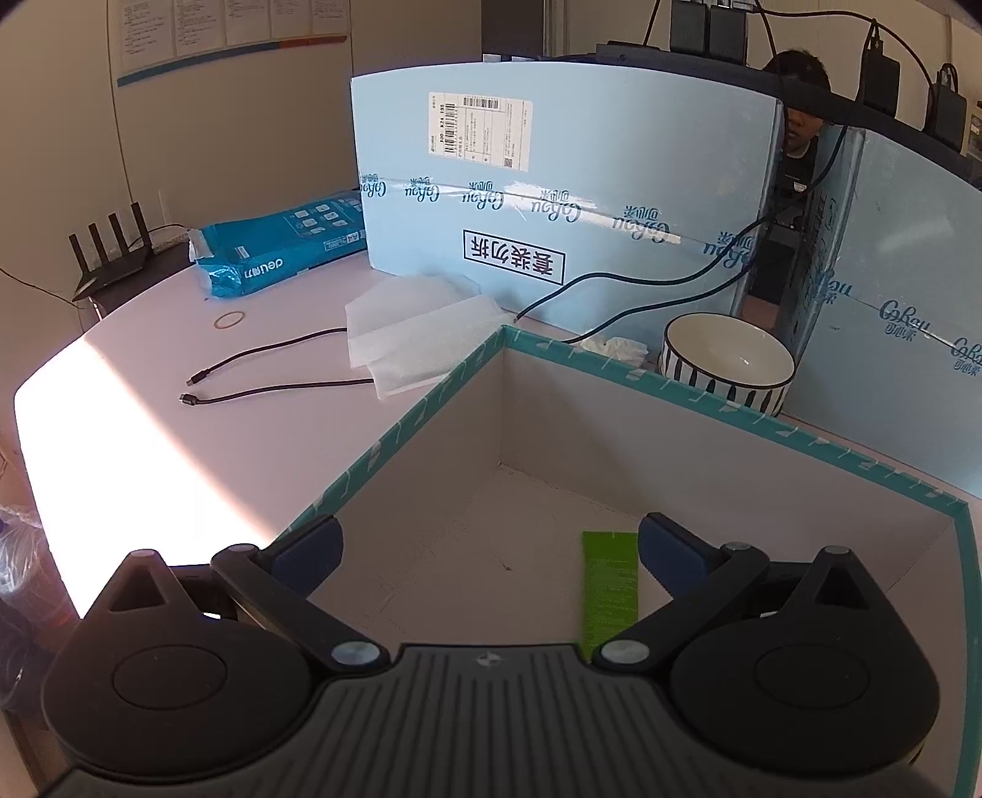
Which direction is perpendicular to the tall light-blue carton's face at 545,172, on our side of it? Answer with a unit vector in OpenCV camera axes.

(-0.58, 0.53, -0.62)

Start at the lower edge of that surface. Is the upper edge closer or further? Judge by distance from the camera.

closer

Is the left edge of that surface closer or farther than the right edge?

farther

